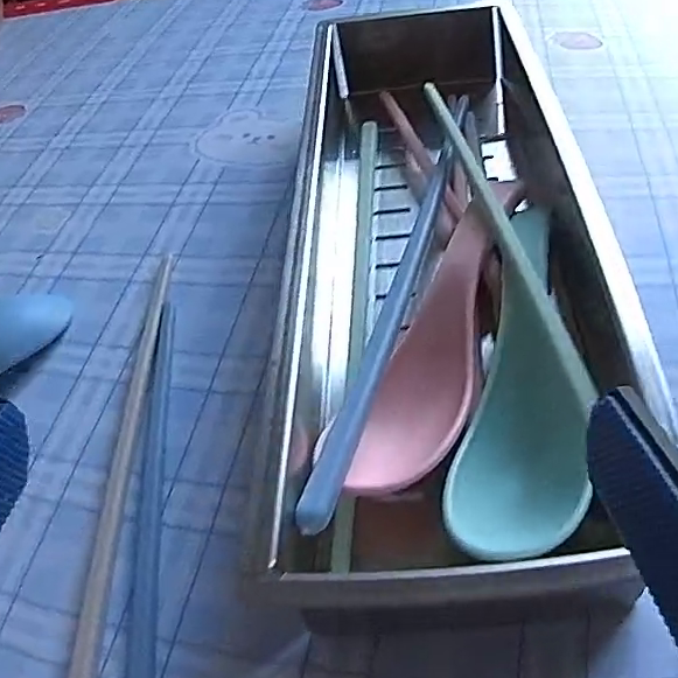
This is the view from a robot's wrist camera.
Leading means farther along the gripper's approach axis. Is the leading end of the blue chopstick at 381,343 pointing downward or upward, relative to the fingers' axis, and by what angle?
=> Up by 17°
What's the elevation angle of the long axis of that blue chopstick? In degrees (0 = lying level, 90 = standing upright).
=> 7°
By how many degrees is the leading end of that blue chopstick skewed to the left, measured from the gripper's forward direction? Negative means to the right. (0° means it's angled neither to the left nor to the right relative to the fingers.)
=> -20
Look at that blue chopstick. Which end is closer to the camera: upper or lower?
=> Lower
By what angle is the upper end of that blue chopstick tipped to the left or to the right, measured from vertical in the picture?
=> Right by 21°
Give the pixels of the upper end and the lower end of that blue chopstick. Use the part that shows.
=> 452,149 and 303,534
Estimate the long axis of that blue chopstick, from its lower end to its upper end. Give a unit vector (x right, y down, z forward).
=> x=0.30, y=-0.65, z=0.70
